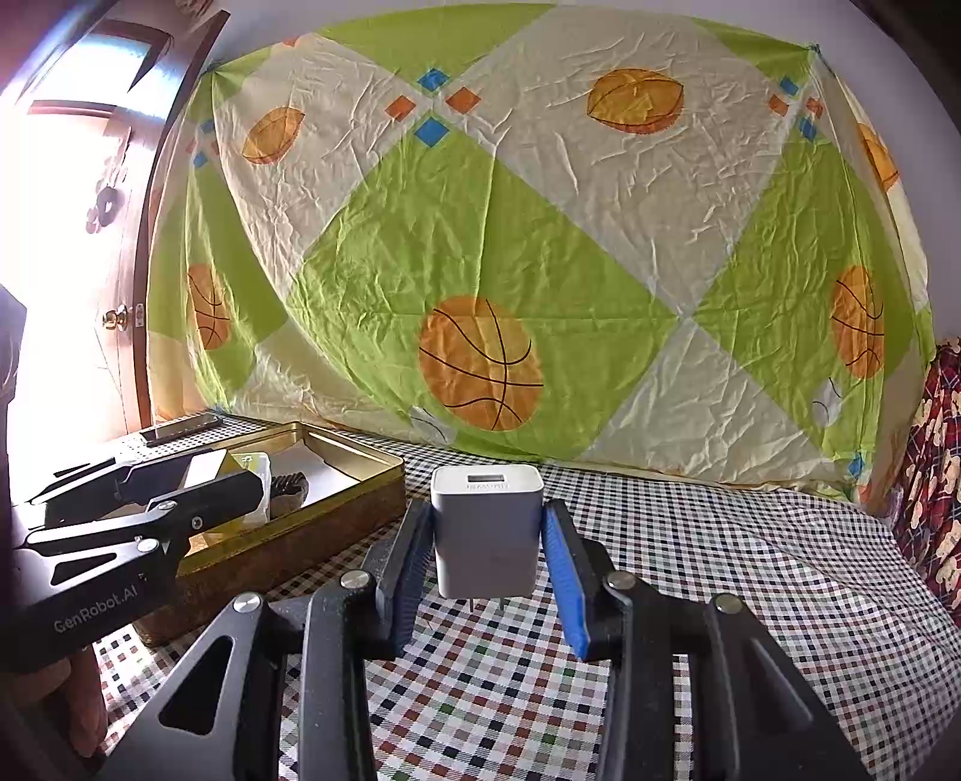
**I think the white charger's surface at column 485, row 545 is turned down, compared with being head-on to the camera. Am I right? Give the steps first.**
Normal (right, down, forward): [0.04, 0.22, -0.98]
Result: yes

